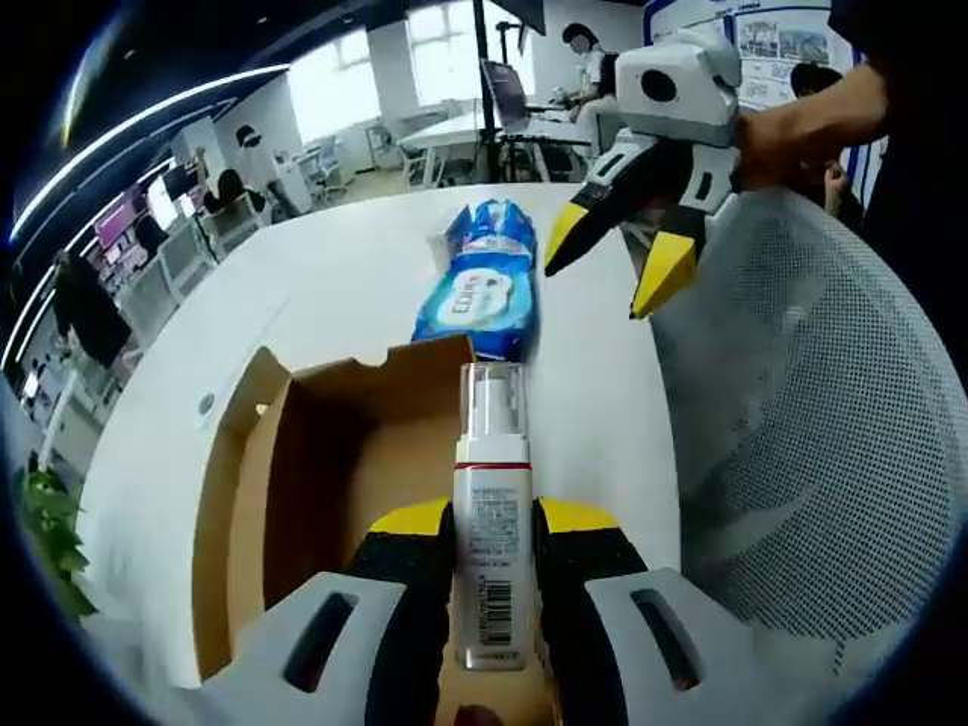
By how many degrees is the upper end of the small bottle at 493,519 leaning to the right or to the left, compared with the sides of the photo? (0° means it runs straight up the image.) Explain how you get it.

Ends: upper 494,363; lower 493,669
Result: 0 deg.

